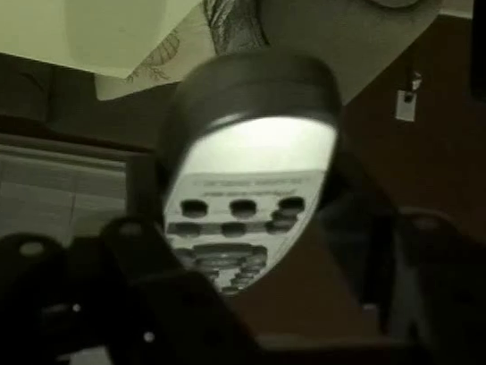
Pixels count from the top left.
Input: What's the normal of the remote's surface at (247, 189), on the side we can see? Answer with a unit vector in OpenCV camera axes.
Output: (0.24, 0.70, -0.67)
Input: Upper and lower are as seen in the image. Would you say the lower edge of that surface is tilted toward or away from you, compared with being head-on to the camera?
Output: away from me
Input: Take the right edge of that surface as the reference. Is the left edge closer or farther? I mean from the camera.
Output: closer
